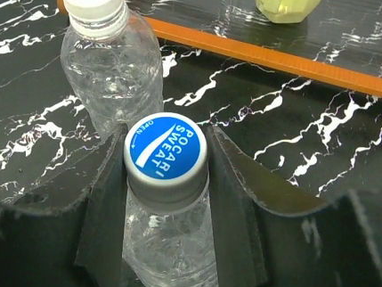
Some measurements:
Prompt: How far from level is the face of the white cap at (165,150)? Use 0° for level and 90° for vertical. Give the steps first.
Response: Normal (right, down, forward): (0.01, -0.44, -0.90)
Up: (0.01, -0.40, -0.92)
Result: 3 degrees.

